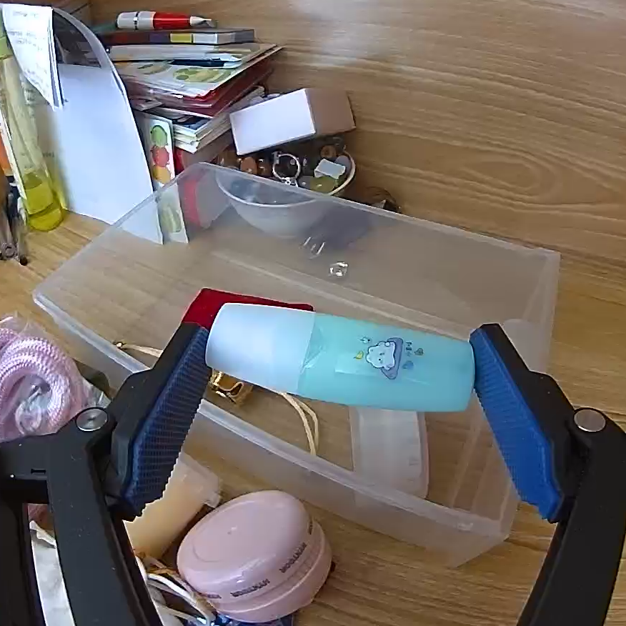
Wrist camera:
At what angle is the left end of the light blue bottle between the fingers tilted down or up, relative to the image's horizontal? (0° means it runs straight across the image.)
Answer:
Up by 10 degrees
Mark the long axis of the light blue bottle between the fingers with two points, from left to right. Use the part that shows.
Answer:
column 209, row 332 and column 476, row 381
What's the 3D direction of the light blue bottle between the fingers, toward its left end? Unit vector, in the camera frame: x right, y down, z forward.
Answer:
[-0.98, -0.19, 0.10]
